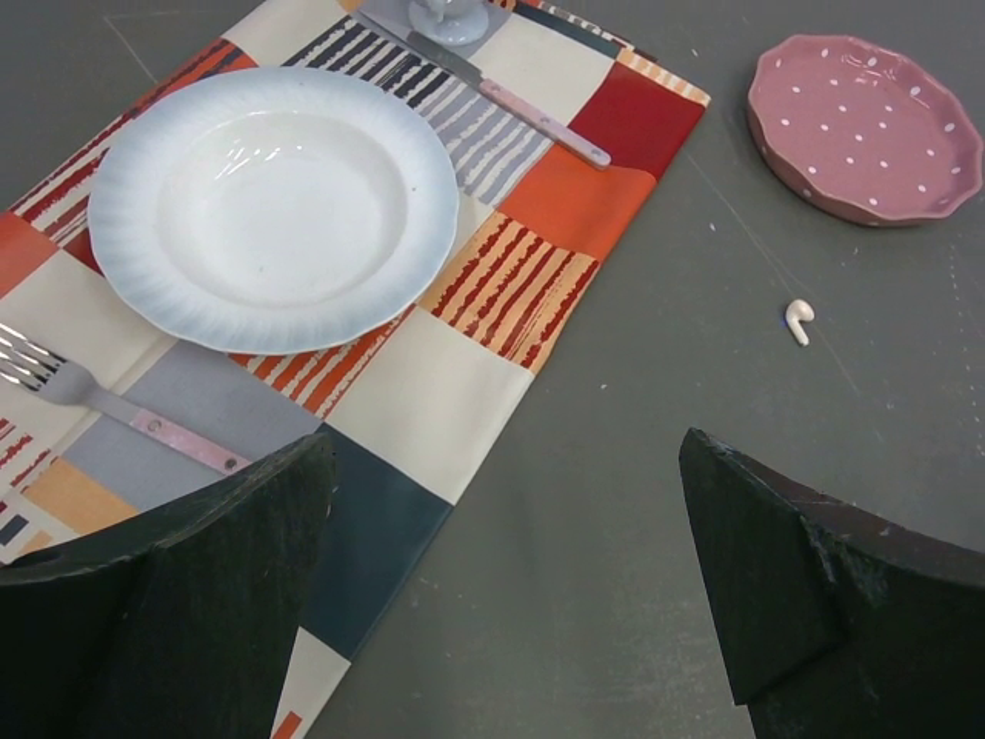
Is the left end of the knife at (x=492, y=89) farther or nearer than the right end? farther
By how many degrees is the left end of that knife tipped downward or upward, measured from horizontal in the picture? 33 degrees up
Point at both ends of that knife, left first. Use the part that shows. (x=363, y=7) and (x=609, y=165)
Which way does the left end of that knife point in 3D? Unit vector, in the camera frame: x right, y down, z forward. (-0.79, -0.59, 0.17)
